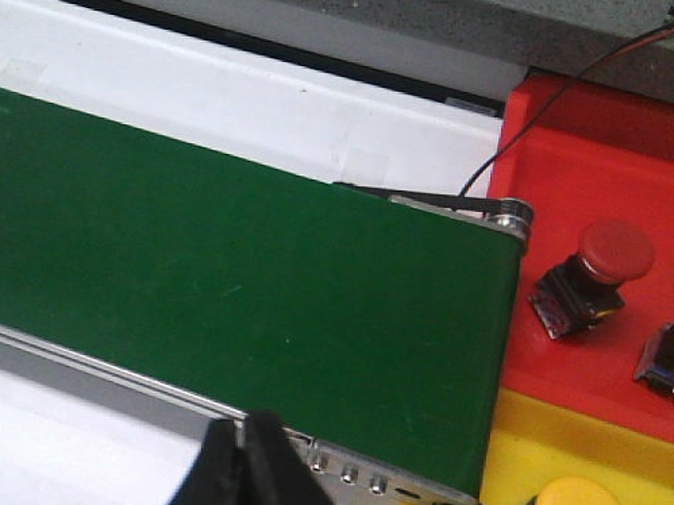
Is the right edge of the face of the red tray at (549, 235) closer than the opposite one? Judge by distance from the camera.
No.
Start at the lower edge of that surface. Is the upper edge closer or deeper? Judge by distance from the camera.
Deeper.
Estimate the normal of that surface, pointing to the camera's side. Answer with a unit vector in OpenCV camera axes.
[0.14, -0.56, -0.81]
